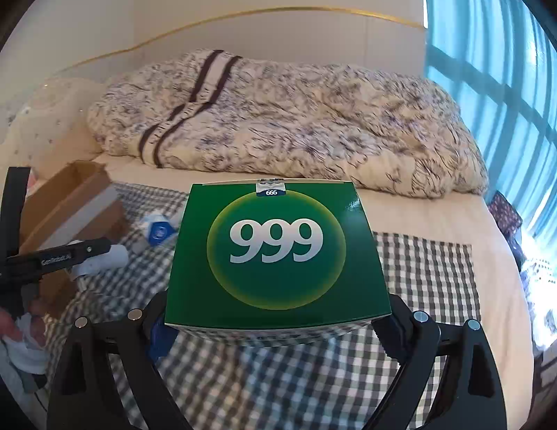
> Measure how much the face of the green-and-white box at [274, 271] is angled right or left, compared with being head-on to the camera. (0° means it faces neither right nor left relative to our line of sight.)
1 degree left
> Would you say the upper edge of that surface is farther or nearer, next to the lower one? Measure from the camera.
farther
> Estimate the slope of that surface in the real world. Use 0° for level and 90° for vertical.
14 degrees
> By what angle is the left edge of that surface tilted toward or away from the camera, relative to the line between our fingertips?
0 degrees
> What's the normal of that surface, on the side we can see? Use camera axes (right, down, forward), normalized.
[0.00, -0.57, -0.82]
